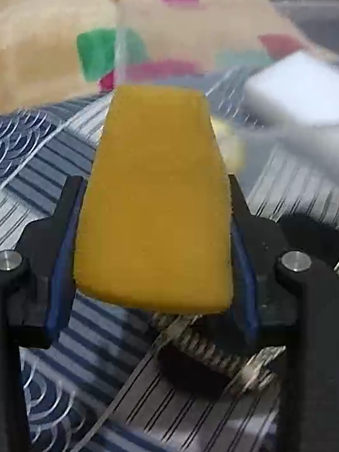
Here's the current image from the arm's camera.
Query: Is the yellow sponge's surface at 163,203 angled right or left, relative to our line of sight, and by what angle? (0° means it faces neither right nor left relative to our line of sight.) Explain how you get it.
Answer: Normal (right, down, forward): x=-0.03, y=-0.37, z=-0.93
Result: Left by 2°.
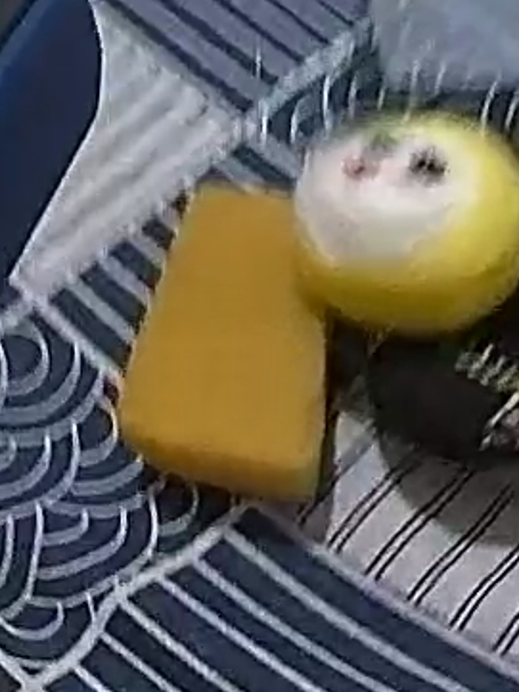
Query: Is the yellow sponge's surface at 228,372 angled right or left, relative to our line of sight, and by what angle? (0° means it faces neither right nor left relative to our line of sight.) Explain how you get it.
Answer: Normal (right, down, forward): x=-0.16, y=-0.44, z=-0.88
Result: Left by 11°.
